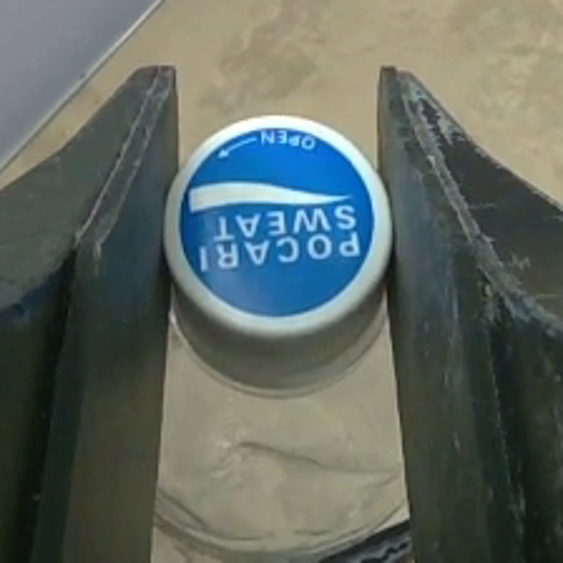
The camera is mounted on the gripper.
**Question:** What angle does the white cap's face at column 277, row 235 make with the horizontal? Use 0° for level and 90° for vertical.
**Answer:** 31 deg

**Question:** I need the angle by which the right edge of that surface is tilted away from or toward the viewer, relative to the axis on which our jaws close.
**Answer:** 1 deg away from the viewer

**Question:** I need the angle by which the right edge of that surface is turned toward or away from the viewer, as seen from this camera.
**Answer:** 0 deg

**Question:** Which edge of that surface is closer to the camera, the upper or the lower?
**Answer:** the lower edge

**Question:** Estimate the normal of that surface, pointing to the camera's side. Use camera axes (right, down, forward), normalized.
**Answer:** x=0.00, y=-0.30, z=-0.95

